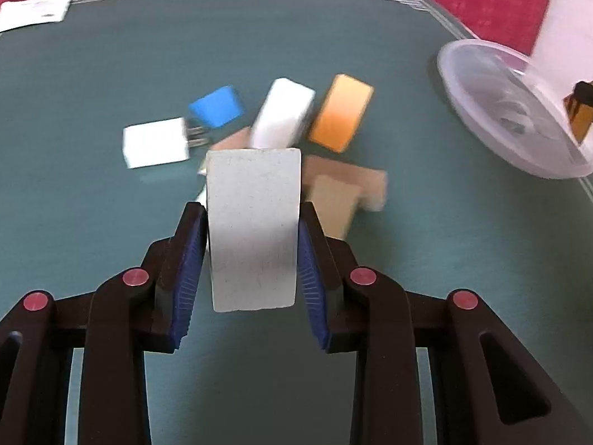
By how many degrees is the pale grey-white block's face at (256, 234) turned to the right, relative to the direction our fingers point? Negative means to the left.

7

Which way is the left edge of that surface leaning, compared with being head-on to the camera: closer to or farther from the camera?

Closer

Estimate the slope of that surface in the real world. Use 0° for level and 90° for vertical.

54°

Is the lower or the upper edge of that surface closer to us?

Upper

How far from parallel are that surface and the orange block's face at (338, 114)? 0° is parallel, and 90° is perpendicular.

29°

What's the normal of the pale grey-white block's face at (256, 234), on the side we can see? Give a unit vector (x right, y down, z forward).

(0.24, 0.38, -0.89)

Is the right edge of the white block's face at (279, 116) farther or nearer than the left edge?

Nearer

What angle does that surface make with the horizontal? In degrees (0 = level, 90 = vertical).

45°

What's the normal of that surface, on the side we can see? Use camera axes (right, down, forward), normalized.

(-0.16, 0.17, -0.97)

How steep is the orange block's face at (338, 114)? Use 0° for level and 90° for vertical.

46°

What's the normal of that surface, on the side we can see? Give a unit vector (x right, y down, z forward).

(-0.21, 0.17, -0.96)

